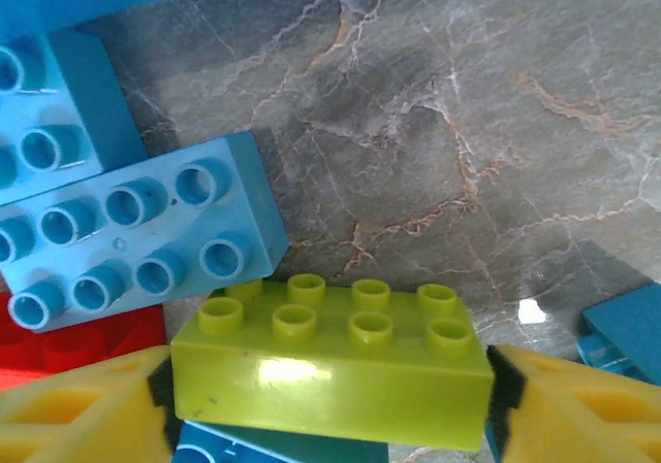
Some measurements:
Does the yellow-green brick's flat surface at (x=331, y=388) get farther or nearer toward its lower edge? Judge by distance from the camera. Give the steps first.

Normal (right, down, forward): (-0.09, 0.25, -0.96)
Result: Farther

